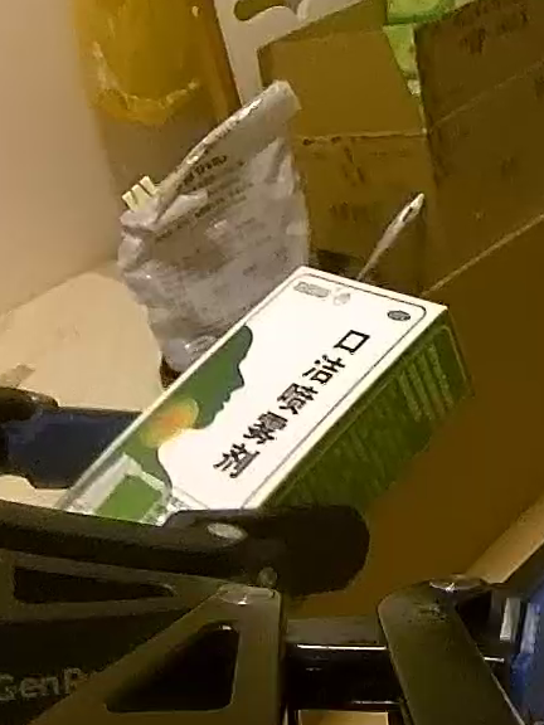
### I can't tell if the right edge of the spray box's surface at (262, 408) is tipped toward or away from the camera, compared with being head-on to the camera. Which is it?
toward

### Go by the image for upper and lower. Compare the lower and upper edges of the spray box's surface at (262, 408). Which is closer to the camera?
the lower edge

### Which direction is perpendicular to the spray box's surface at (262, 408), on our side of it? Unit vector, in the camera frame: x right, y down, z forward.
x=-0.36, y=-0.72, z=-0.58

